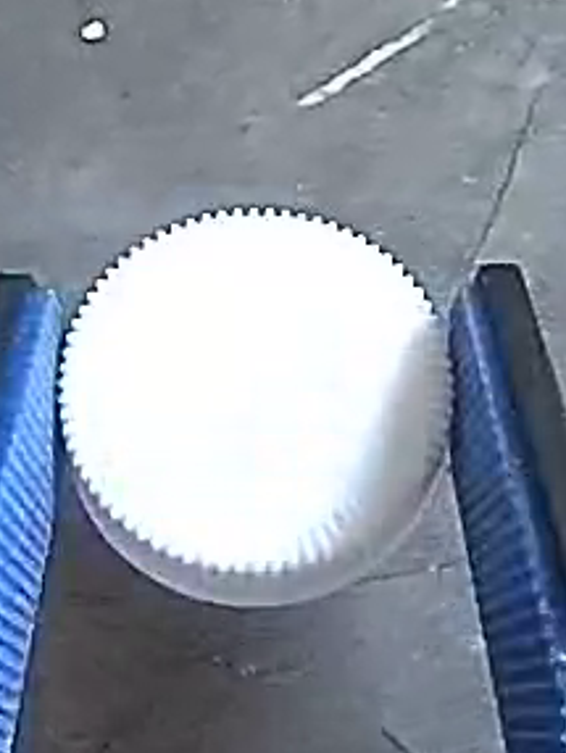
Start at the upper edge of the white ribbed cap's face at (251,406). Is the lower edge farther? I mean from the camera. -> no
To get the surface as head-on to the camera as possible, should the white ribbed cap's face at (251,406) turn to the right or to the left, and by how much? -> turn it 3 degrees left
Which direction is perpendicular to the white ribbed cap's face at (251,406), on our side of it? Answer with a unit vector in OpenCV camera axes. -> [0.06, -0.28, -0.96]
